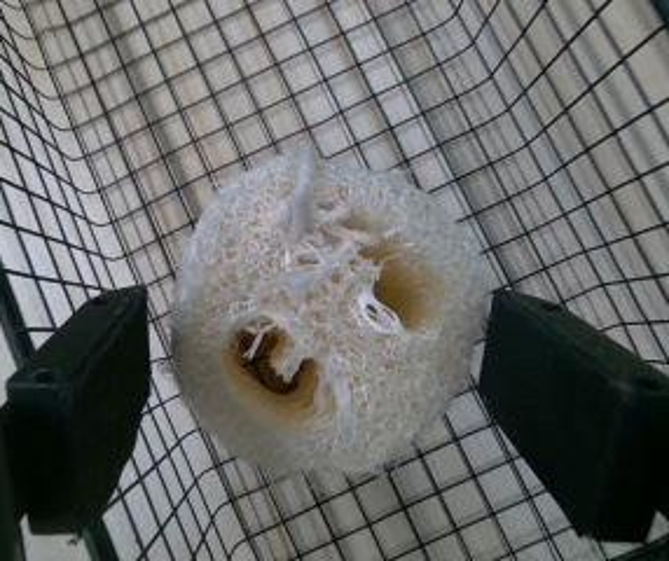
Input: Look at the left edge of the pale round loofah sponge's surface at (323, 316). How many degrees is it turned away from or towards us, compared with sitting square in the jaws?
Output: Towards us by 2°.
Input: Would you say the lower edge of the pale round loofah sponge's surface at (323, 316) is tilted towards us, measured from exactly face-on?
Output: No.
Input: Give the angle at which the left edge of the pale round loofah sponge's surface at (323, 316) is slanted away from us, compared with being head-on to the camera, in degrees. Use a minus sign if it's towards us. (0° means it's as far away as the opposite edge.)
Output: -9
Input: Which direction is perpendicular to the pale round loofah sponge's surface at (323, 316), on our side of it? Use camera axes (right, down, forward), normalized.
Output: x=0.17, y=0.11, z=-0.98
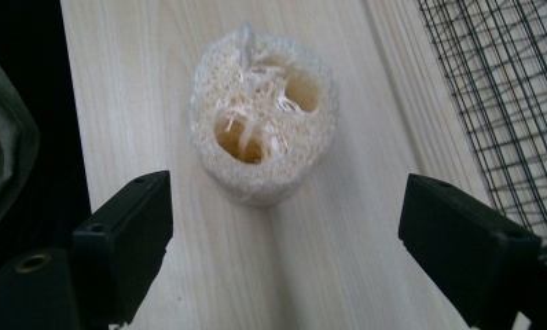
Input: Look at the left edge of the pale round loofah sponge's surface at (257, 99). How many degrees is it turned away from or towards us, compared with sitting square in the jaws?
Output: Towards us by 4°.
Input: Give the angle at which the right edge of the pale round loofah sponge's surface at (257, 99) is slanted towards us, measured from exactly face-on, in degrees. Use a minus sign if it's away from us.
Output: -5
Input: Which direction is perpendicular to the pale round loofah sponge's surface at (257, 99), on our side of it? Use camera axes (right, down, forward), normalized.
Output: x=0.13, y=-0.02, z=-0.99
